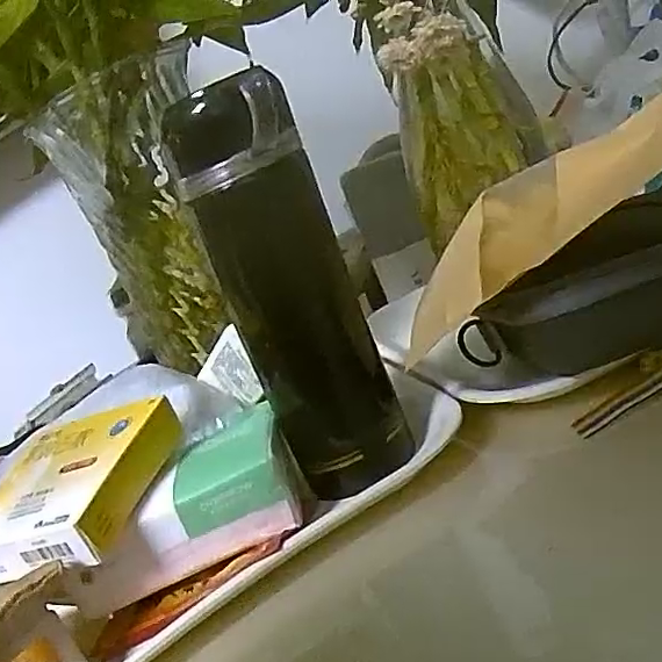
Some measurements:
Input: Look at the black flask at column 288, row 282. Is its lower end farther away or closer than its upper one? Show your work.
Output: Ends: lower column 371, row 486; upper column 218, row 80
Axis, upper to lower (right, down, forward): [0.37, 0.89, 0.25]
Result: Farther away.
